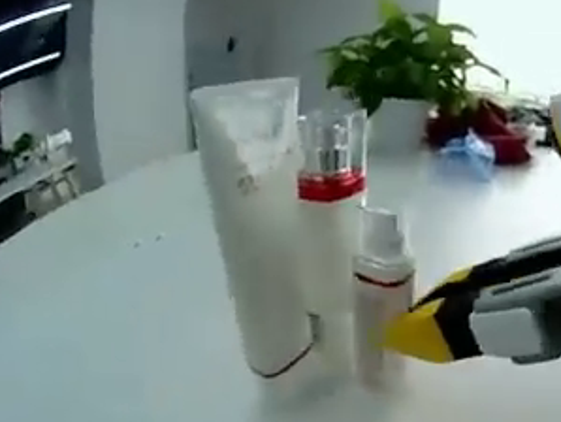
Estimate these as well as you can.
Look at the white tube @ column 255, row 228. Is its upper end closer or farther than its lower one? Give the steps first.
Ends: upper column 242, row 81; lower column 282, row 376
Axis, lower to upper (right, down, forward): [-0.12, -0.95, -0.30]
Result: Closer.

